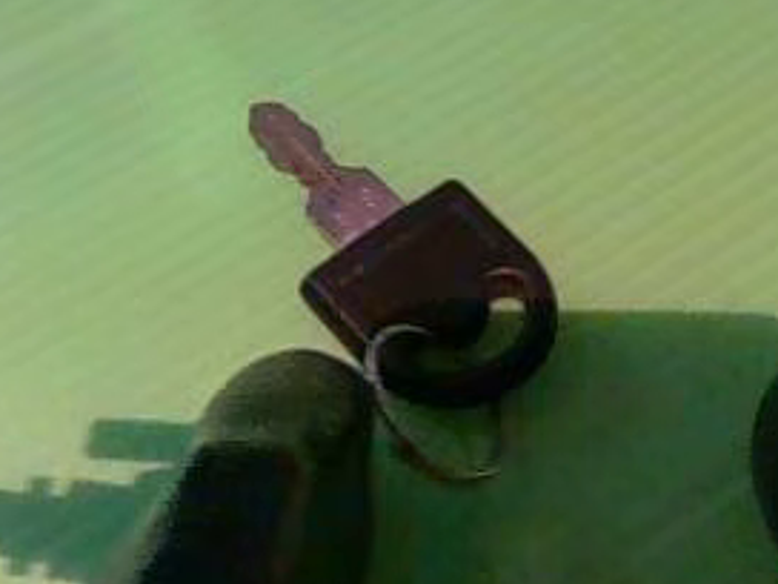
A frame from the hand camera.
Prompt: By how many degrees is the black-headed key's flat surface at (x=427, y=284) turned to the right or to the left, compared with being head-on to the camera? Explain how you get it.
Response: Normal (right, down, forward): [-0.06, -0.47, -0.88]
Result: to the left by 2°

